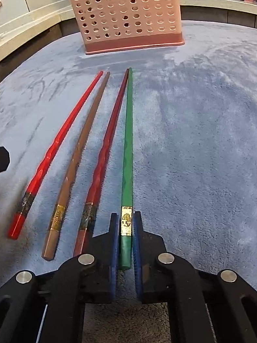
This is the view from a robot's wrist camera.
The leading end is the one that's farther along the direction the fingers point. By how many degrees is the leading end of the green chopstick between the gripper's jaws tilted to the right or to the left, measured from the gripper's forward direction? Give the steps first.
Ends: upper (130, 67); lower (125, 270)
Axis, lower to upper (right, down, forward): [0.02, -0.78, 0.62]
Fingers: [-0.01, -0.26, 0.97]
Result: Right by 1°.
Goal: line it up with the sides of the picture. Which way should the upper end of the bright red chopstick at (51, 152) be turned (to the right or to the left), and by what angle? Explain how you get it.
Ends: upper (102, 71); lower (11, 238)
Result: Turn it left by 28°.
